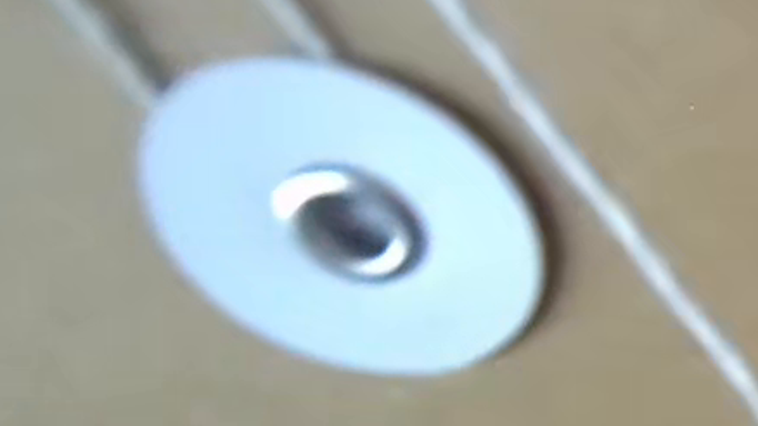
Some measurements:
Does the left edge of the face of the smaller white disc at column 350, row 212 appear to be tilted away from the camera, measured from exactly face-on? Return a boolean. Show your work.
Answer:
Normal (right, down, forward): x=-0.36, y=0.48, z=-0.80
Result: True
